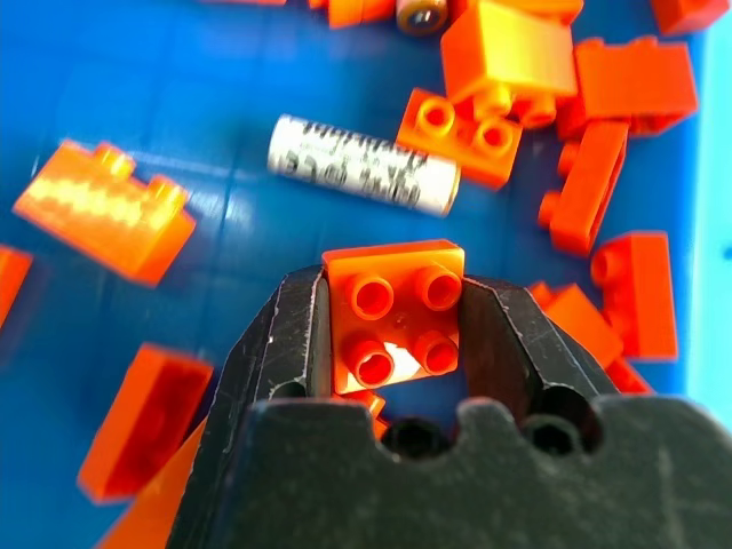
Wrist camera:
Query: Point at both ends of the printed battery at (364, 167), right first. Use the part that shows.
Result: (456, 195) and (270, 138)
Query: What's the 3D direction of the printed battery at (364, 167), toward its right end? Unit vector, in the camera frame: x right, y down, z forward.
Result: (0.96, 0.28, 0.06)
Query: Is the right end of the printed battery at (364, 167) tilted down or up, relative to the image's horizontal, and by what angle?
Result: 17° down
